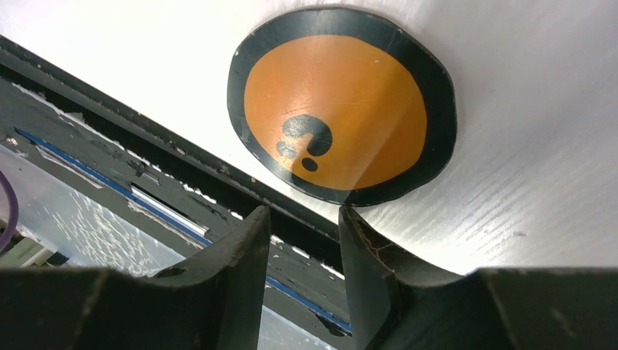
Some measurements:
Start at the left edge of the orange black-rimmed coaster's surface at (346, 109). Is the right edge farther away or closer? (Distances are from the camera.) Closer.
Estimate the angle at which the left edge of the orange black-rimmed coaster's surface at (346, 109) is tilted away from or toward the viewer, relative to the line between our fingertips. Away by 25 deg.
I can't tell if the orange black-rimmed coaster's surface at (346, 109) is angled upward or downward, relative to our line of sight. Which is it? Down.
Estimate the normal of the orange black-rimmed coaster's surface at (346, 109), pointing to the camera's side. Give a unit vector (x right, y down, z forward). [-0.43, 0.64, -0.64]
